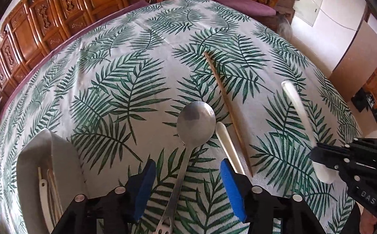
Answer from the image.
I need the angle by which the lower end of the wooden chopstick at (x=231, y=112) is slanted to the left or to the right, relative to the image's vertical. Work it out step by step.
Ends: lower (x=251, y=176); upper (x=205, y=51)
Result: 20 deg right
